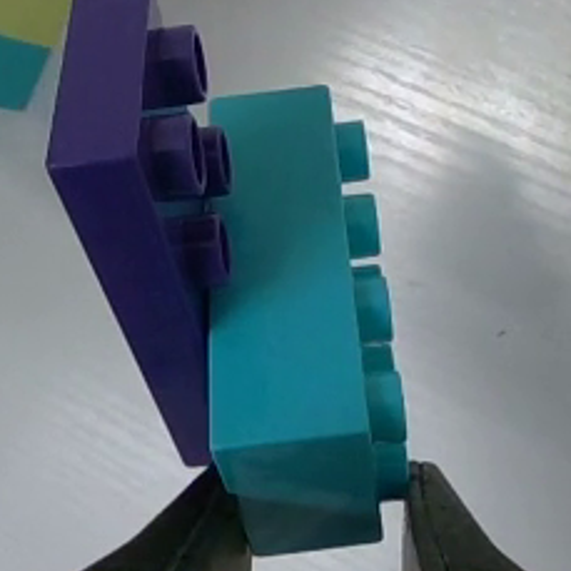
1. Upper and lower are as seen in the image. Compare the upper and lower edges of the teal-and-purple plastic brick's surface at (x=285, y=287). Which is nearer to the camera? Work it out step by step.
Normal (right, down, forward): x=-0.09, y=-0.64, z=-0.76
Result: lower
